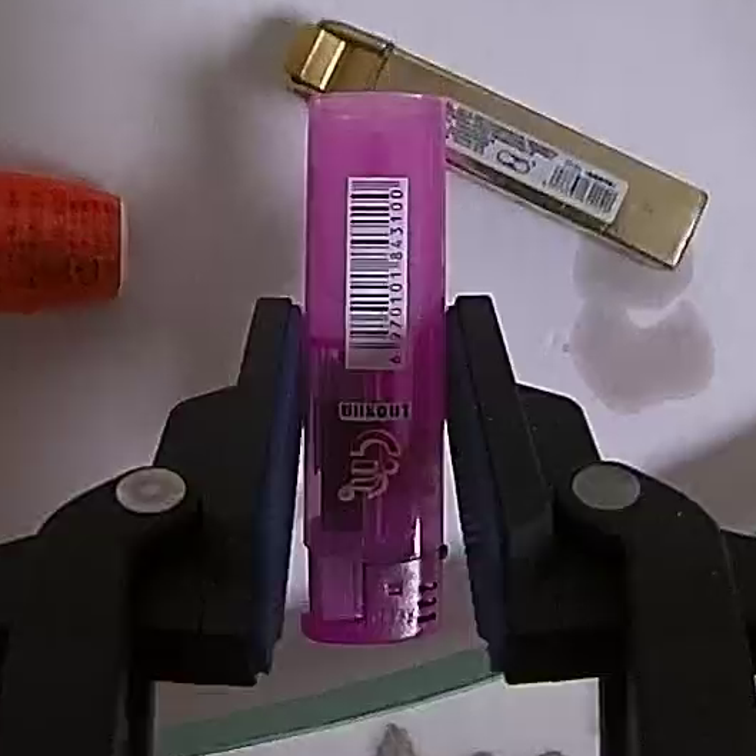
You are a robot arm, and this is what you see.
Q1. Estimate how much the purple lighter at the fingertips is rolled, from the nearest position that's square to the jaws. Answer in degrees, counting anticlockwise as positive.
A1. 0

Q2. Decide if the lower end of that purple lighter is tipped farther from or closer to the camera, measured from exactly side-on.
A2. farther from the camera

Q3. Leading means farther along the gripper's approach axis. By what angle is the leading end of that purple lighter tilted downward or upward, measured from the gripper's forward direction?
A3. 67° upward

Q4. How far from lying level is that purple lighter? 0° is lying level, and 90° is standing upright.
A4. 5°

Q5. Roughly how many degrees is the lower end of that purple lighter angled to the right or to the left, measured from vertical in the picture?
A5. 0°

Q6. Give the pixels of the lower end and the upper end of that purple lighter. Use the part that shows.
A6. (376, 644) and (376, 93)

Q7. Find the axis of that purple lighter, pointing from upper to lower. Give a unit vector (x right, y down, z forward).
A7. (0.00, 0.99, 0.17)

